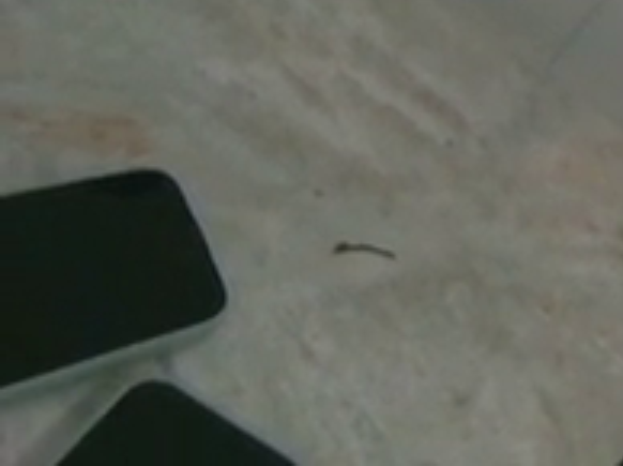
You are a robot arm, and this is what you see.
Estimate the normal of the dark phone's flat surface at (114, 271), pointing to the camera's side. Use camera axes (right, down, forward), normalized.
x=0.38, y=-0.56, z=-0.74
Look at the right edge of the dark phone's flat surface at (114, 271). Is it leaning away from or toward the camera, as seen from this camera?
Away
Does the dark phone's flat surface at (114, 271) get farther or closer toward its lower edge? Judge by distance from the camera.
Closer
